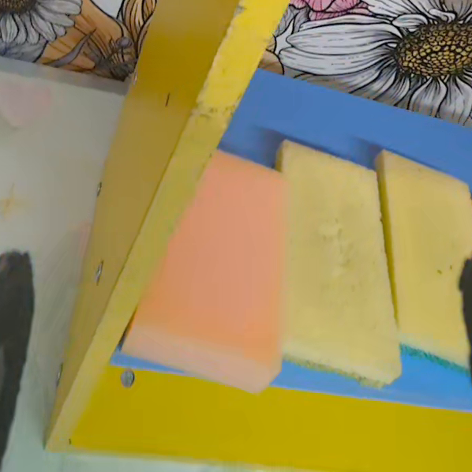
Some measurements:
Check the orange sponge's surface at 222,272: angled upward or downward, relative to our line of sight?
upward
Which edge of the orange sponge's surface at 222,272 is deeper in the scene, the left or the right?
the right edge
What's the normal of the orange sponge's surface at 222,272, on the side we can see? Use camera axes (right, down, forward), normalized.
x=0.39, y=-0.42, z=-0.82
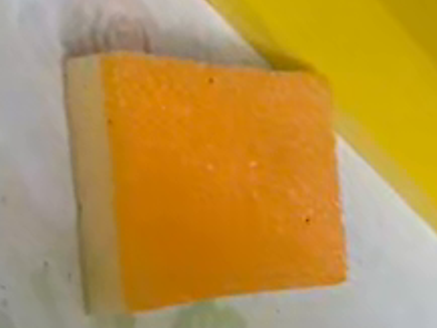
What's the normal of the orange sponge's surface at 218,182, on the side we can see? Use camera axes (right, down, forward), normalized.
x=0.77, y=-0.11, z=-0.62
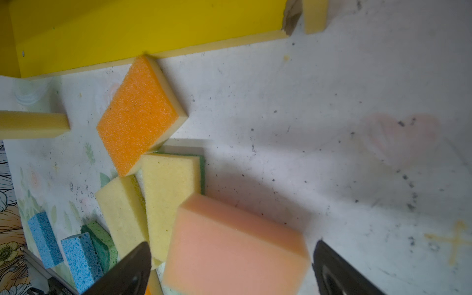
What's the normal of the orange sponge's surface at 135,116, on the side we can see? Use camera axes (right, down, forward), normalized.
x=-0.41, y=0.14, z=-0.90
